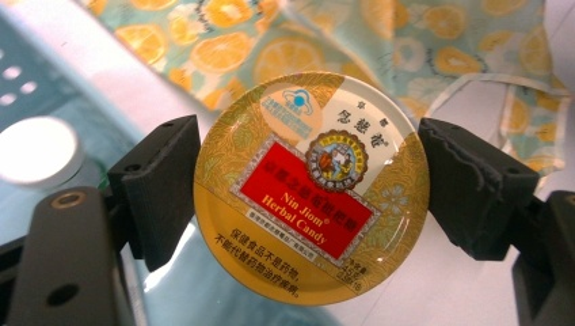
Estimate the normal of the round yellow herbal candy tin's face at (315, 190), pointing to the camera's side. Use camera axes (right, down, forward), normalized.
(0.02, 0.07, -1.00)

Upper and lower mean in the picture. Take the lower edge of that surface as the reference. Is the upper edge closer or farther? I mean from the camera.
closer

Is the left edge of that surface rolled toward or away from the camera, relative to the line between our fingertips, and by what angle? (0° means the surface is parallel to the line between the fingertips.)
1° toward

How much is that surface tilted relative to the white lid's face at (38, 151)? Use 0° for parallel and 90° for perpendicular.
24°

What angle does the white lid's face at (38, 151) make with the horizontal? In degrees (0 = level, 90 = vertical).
4°

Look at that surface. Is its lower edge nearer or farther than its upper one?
nearer

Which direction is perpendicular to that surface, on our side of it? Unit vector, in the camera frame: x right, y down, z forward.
(0.08, -0.34, -0.94)

